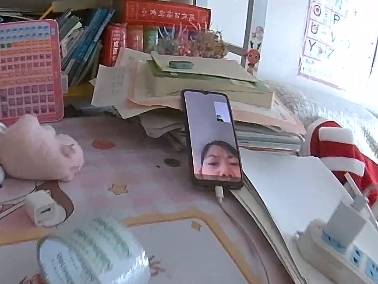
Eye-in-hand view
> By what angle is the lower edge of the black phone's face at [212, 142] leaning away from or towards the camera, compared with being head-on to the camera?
33° towards the camera.
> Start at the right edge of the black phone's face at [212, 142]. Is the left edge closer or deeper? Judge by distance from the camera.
Closer.
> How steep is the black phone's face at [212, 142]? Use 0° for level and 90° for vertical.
34°.
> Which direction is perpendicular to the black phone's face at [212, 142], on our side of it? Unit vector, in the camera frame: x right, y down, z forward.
[0.23, -0.52, -0.82]
